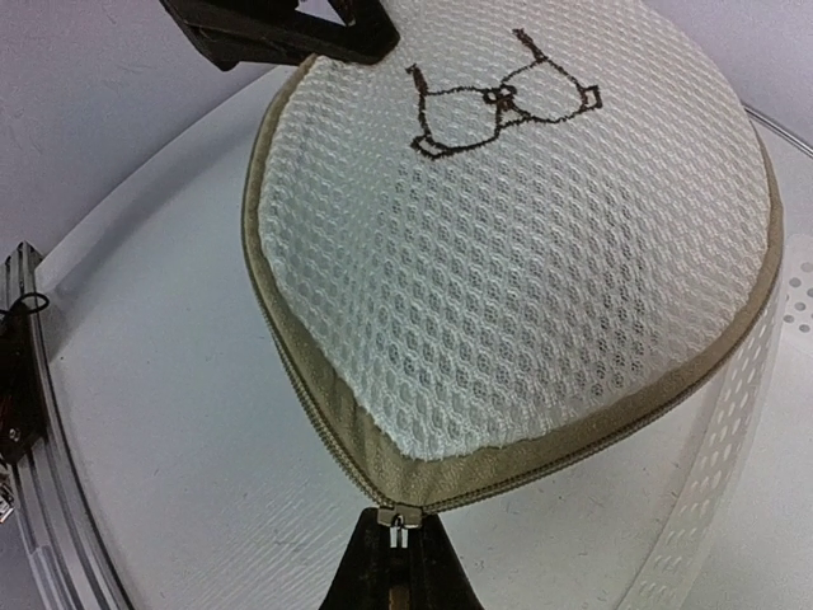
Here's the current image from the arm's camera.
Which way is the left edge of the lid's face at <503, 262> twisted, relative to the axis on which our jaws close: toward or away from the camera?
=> away from the camera
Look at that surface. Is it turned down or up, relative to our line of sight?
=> up
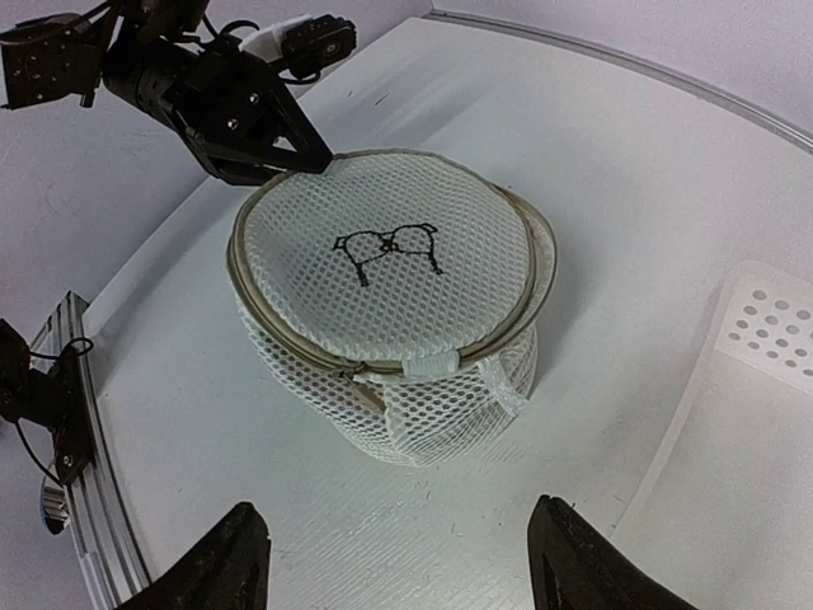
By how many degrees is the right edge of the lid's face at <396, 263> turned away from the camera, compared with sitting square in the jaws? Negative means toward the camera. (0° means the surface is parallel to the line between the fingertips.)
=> 1
